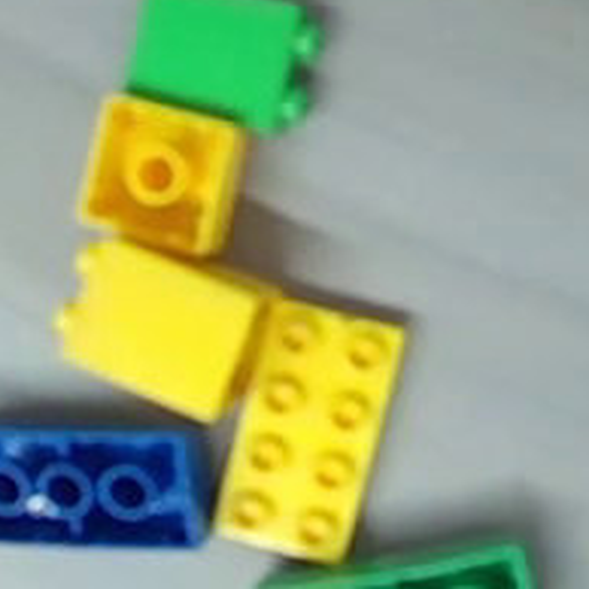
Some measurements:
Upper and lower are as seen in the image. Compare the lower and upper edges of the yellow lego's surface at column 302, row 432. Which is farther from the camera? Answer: The lower edge
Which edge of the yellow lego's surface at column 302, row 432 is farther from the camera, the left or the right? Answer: The left edge
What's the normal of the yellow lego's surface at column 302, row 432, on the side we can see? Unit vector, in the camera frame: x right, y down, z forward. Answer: (-0.16, 0.10, -0.98)
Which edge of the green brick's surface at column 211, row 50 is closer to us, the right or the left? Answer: The right edge
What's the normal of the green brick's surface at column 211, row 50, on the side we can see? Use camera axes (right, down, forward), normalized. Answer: (-0.17, 0.09, -0.98)
